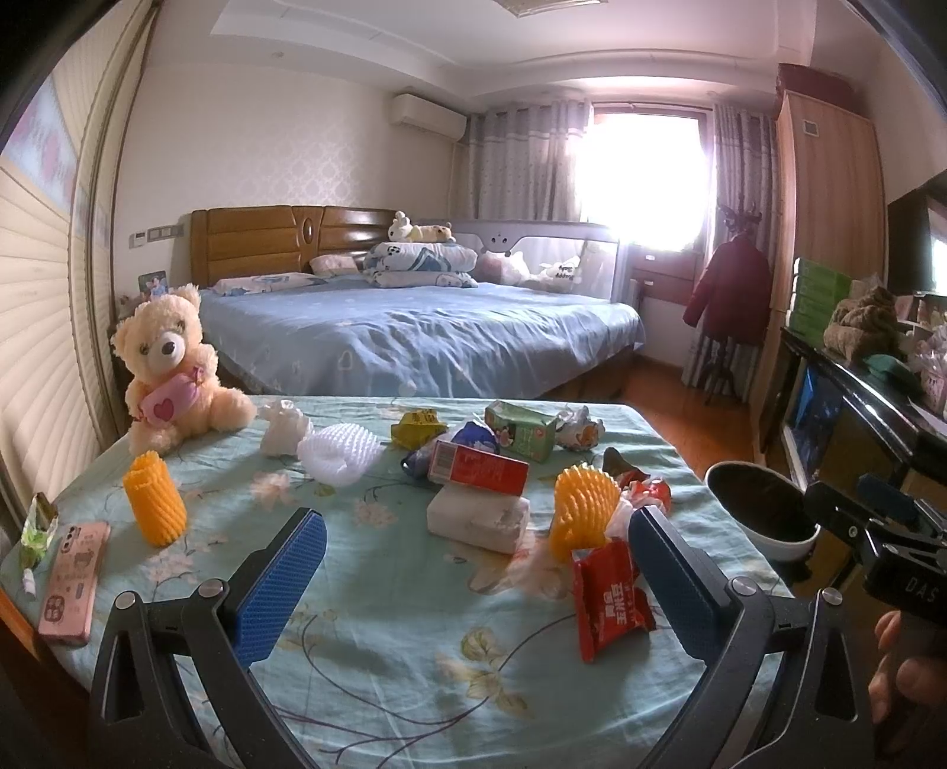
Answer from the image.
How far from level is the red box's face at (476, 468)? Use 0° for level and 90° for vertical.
65 degrees
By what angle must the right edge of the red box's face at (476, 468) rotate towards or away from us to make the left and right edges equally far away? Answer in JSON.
{"turn": "away", "degrees": 7}
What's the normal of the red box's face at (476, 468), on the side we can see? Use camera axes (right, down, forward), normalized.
[-0.13, -0.07, -0.99]
